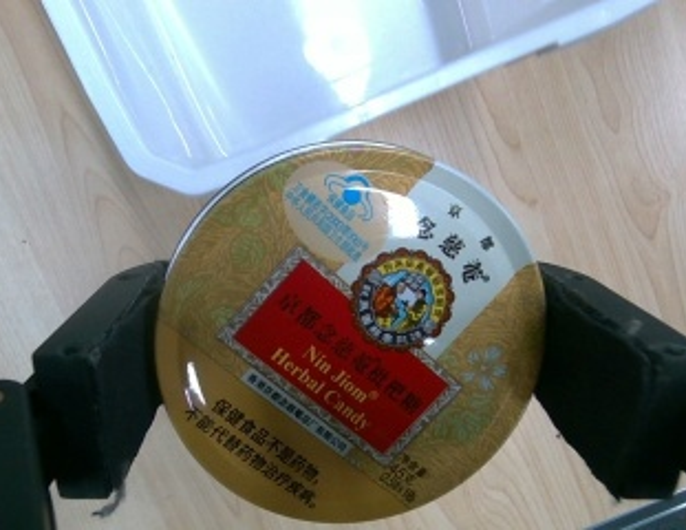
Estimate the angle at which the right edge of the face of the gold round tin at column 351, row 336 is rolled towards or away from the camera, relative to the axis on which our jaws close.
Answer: Away from the camera by 3°
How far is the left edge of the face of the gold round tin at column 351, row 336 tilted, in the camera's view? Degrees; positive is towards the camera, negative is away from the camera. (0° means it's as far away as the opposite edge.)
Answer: 9
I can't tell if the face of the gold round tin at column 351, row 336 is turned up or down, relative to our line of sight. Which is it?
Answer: Down
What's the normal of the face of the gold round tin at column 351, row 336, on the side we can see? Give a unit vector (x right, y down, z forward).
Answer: [0.14, 0.16, -0.98]
